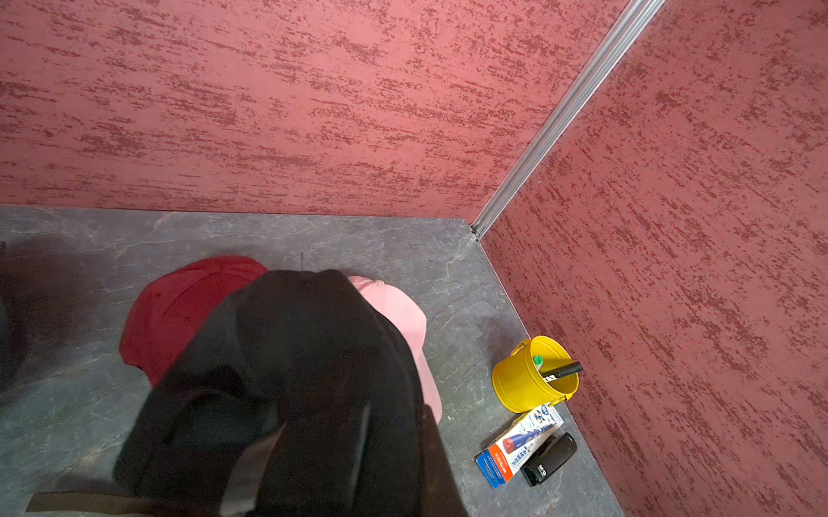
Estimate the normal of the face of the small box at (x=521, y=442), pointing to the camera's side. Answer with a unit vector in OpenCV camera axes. [0.40, -0.59, -0.70]
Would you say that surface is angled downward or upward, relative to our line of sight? Up.
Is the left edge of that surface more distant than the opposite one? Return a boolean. False
